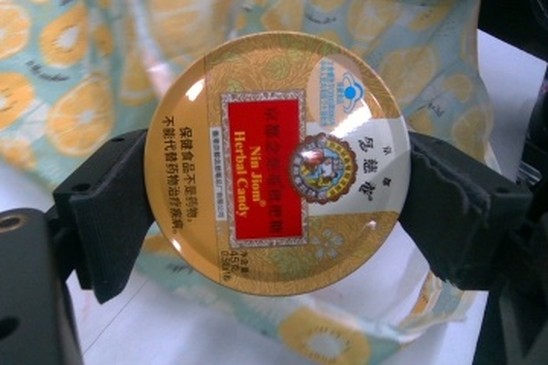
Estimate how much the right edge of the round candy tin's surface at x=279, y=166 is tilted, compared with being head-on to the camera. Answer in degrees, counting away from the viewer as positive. 5
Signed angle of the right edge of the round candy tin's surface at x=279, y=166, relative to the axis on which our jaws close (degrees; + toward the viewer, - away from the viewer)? 0
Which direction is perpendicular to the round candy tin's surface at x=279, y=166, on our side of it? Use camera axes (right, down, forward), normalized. (0.07, 0.02, -1.00)
